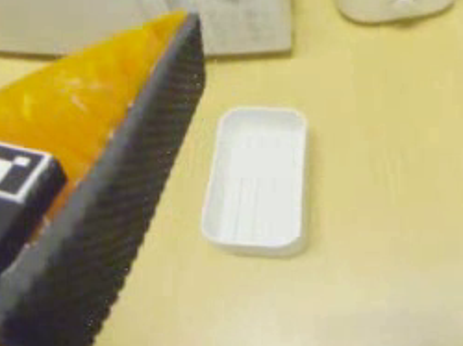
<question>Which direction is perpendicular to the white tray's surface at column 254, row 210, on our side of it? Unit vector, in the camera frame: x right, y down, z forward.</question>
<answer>(-0.19, -0.44, -0.88)</answer>
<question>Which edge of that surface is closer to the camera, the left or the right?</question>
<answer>Right.</answer>
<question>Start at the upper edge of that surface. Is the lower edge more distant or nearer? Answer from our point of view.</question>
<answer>Nearer.</answer>
